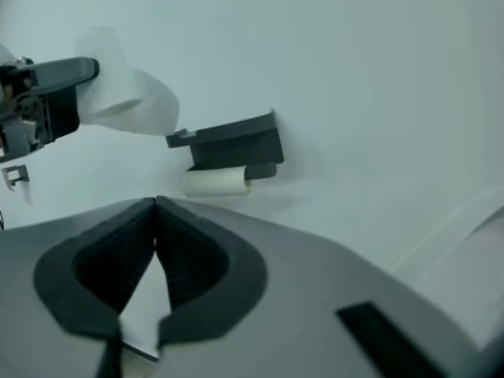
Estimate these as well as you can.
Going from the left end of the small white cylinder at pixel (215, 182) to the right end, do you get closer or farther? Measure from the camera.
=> Closer.
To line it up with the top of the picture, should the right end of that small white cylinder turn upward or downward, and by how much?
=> Turn it 4° downward.
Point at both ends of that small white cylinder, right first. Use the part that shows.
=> (249, 179) and (182, 184)
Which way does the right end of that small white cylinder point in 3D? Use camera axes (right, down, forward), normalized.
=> (0.97, -0.09, -0.22)
